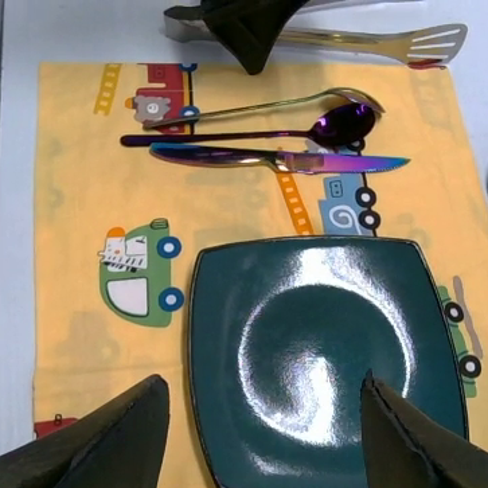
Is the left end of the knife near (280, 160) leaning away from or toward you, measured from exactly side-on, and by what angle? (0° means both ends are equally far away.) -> toward by 8°
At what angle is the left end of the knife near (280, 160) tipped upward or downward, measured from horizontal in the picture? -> up by 3°
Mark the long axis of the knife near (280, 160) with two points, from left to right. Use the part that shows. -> (149, 153) and (408, 168)
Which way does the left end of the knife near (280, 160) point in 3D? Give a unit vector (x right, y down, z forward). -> (-1.00, -0.03, -0.07)
